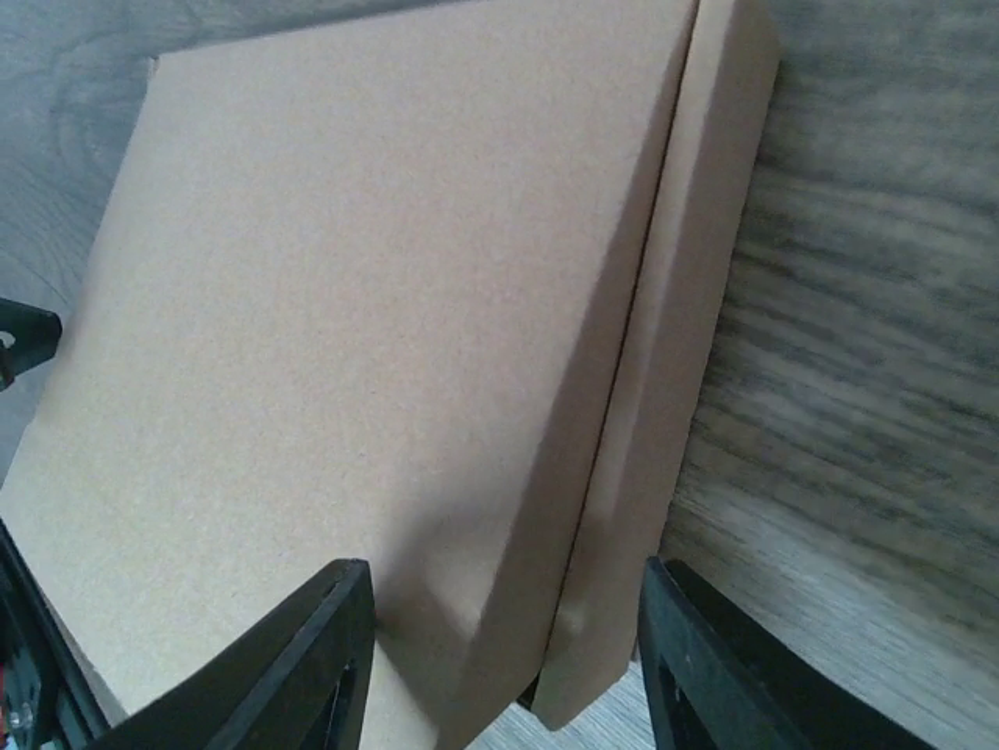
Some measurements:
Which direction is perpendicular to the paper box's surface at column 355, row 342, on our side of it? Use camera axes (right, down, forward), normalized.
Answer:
[-0.55, -0.22, -0.80]
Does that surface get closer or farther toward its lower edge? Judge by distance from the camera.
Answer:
Closer
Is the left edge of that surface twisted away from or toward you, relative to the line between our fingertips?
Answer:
Away from me
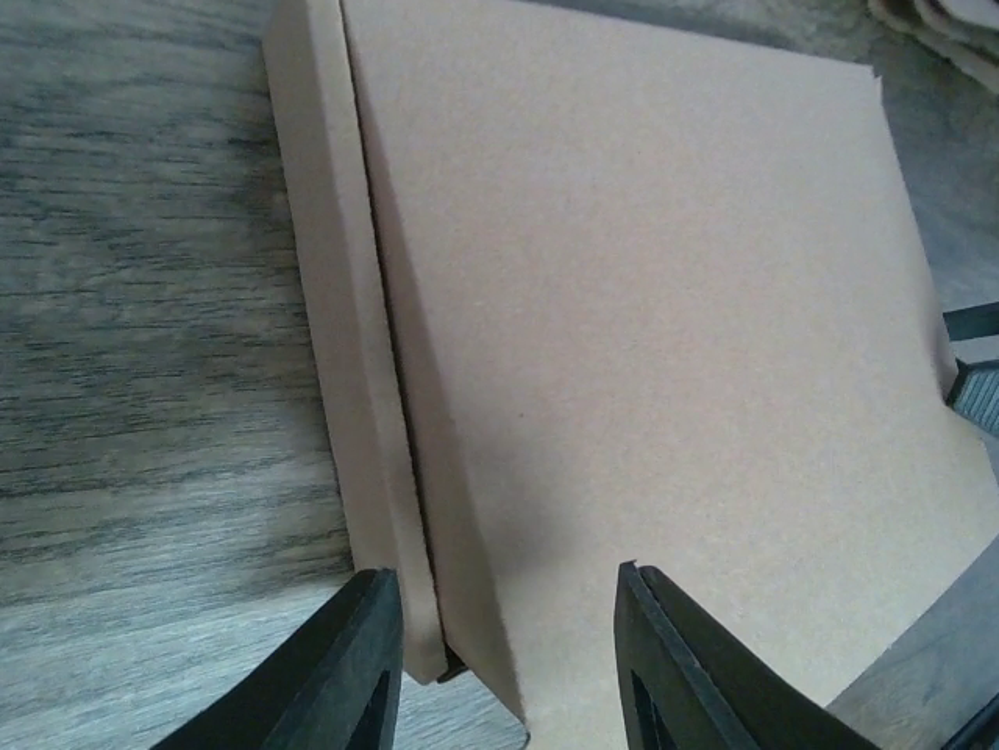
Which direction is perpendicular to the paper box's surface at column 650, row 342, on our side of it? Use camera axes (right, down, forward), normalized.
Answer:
[0.51, -0.18, -0.84]
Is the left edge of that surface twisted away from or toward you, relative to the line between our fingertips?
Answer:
Toward me
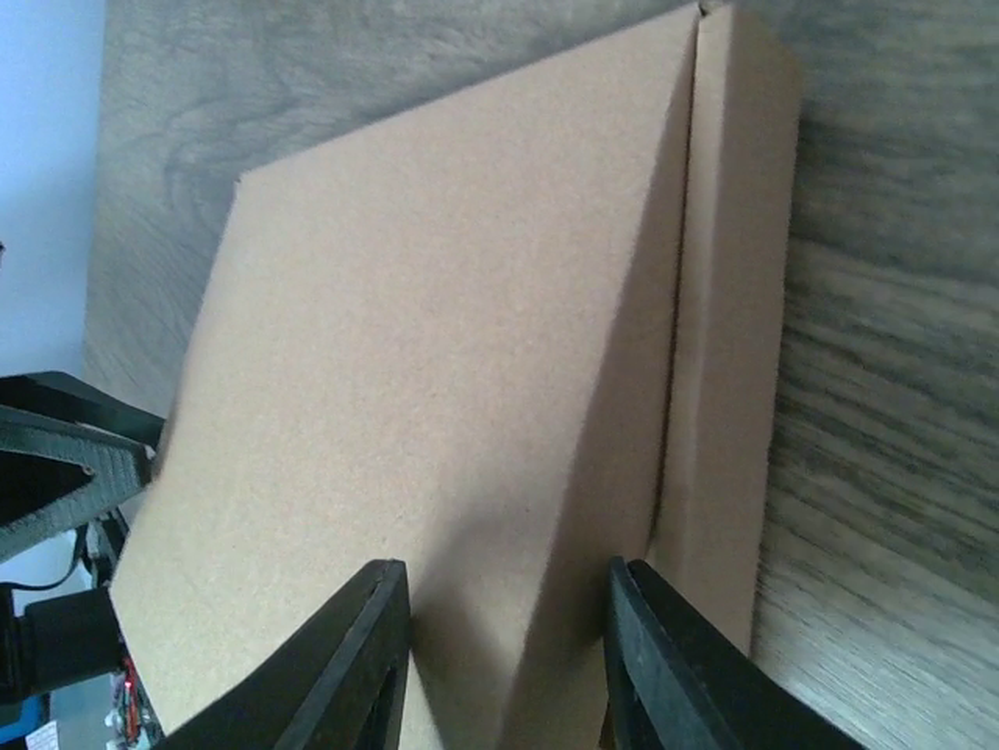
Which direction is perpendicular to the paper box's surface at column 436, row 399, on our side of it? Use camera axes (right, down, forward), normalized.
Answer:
[-0.68, -0.28, -0.67]
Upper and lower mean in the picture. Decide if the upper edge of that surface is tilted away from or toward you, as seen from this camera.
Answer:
Away from me
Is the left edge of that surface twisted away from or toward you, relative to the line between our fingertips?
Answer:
Away from me
